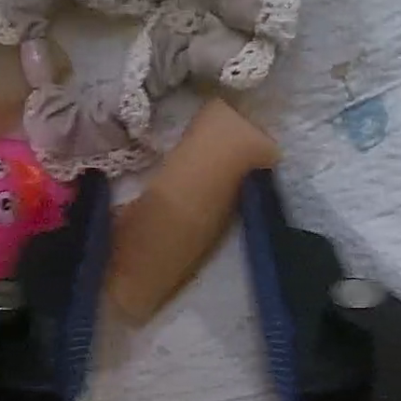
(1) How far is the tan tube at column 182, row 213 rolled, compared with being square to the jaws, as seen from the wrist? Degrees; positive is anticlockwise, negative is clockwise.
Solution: -28
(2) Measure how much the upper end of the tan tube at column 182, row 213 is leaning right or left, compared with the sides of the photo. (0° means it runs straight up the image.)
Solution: 29° right
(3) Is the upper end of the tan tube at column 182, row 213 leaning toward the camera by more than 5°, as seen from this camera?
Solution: yes
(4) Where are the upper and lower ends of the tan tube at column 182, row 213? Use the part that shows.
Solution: column 239, row 109 and column 123, row 316
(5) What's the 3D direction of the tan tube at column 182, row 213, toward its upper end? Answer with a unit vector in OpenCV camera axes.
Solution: [0.47, -0.85, -0.23]
